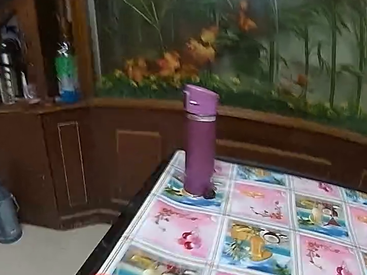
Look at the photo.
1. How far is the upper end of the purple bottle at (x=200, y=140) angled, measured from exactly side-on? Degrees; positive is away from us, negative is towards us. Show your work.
Ends: upper (x=200, y=85); lower (x=198, y=195)
Axis, lower to upper (right, down, forward): (0.02, -0.94, -0.33)
Result: -20
